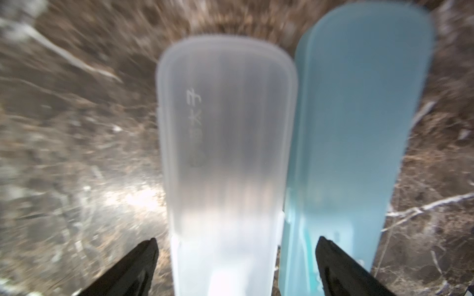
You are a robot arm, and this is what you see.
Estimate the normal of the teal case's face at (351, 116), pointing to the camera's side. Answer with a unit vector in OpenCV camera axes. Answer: x=0.17, y=0.22, z=-0.96
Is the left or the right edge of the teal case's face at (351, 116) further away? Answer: Right.
